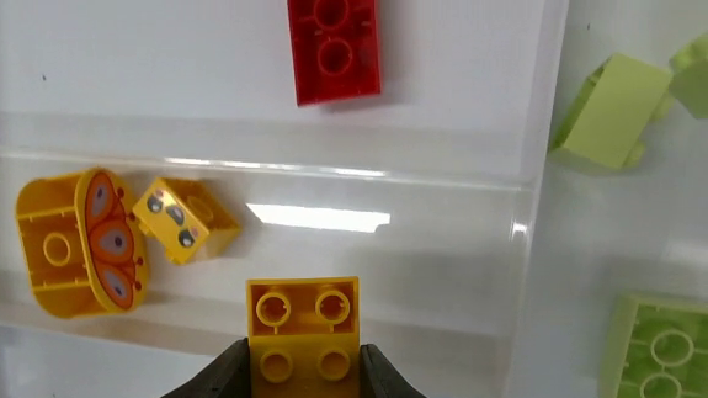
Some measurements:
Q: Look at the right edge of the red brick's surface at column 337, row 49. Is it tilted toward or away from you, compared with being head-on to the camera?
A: toward me
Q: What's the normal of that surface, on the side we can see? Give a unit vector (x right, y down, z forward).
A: x=-0.13, y=-0.05, z=-0.99
